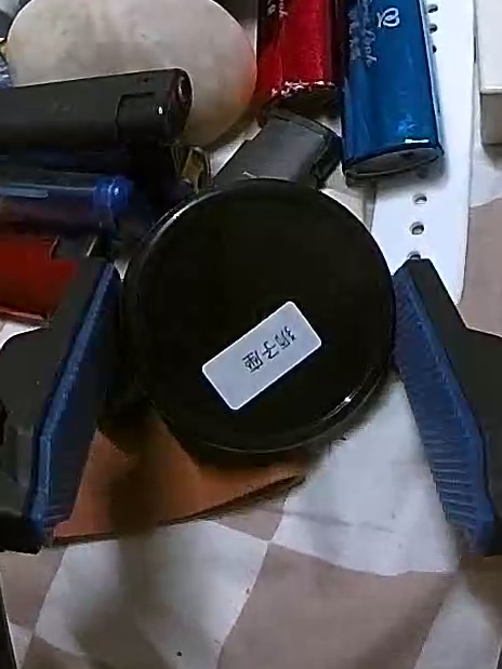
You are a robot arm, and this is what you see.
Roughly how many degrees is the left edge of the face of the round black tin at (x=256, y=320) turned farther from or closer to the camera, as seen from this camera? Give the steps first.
Normal (right, down, forward): x=0.05, y=0.07, z=-1.00
Result: closer by 3°

